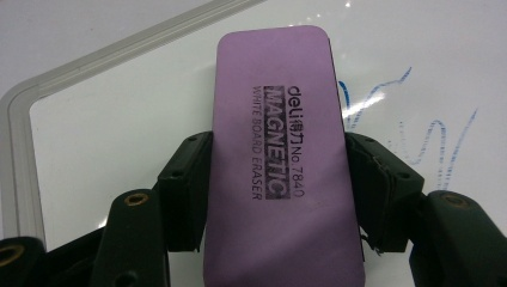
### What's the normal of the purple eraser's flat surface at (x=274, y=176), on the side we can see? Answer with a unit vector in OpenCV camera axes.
(-0.10, -0.37, -0.92)

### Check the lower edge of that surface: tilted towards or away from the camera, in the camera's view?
Towards

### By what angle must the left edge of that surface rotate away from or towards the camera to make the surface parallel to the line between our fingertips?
Turn it 6° towards the camera

